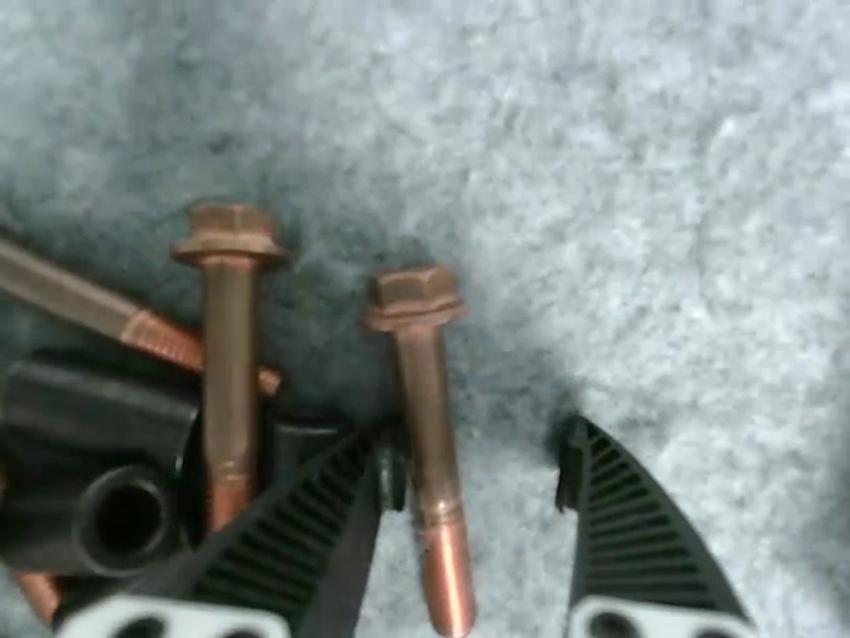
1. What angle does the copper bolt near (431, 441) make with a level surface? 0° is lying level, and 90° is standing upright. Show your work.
Ends: upper (410, 269); lower (454, 637)
Axis, lower to upper (right, down, forward): [-0.12, -0.98, -0.15]
Up: [-0.05, 0.14, -0.99]
Result: 1 deg
